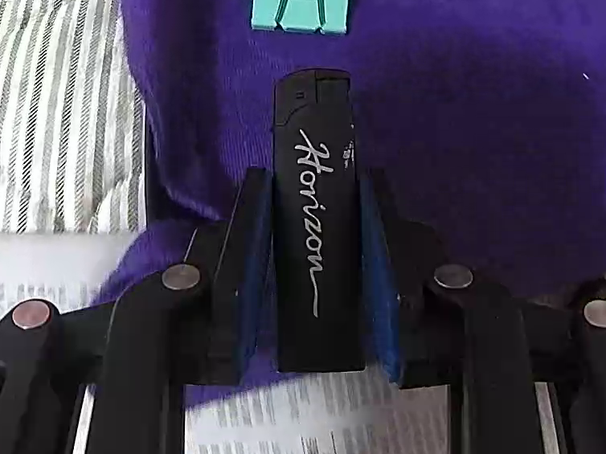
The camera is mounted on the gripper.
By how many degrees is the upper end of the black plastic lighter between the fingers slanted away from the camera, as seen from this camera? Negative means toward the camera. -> 13
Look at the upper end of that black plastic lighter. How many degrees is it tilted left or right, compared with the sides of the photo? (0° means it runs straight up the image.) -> 1 degree left.
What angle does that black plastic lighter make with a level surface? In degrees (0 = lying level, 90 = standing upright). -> 3 degrees.
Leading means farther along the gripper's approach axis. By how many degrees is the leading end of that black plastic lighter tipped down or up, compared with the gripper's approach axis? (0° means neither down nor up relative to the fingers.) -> 44 degrees up.
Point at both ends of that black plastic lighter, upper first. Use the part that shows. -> <311, 69> and <318, 371>
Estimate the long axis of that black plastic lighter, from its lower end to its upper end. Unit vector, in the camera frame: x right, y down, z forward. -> (-0.02, -0.98, 0.20)
